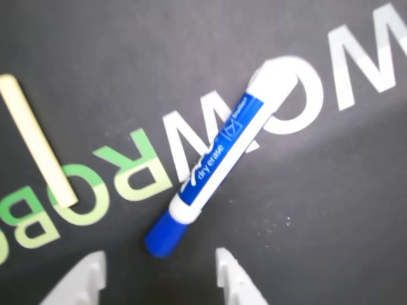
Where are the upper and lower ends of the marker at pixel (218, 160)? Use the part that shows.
(287, 65) and (150, 253)
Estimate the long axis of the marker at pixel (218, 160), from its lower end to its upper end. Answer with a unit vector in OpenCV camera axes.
[0.56, -0.80, -0.20]
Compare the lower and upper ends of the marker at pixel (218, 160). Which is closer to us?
The upper end
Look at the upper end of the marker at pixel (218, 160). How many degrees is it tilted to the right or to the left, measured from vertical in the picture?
To the right by 36 degrees
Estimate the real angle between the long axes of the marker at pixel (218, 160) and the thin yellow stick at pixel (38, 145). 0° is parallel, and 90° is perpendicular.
58 degrees
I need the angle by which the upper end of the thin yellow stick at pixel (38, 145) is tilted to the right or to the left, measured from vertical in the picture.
To the left by 27 degrees
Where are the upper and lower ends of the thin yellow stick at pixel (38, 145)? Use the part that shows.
(3, 74) and (70, 205)
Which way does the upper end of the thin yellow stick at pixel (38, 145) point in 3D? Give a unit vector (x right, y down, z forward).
[-0.39, -0.91, -0.13]
